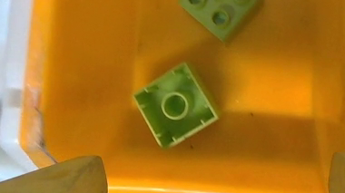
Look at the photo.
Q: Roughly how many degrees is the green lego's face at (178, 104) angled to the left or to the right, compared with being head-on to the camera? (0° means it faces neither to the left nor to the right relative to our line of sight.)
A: Left by 13 degrees.
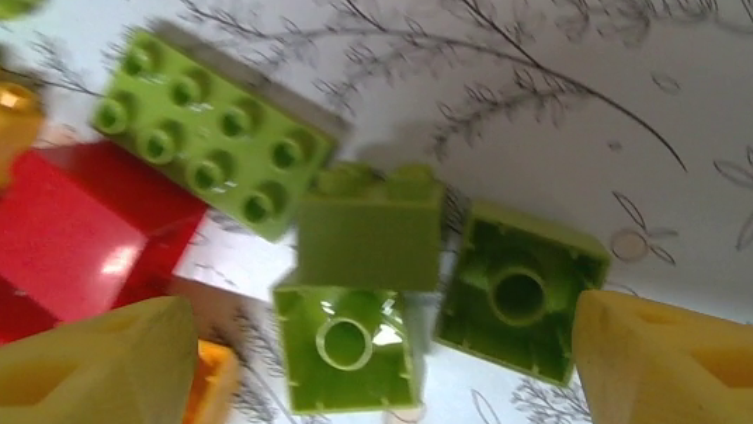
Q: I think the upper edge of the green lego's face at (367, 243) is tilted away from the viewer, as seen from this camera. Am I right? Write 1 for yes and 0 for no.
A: 0
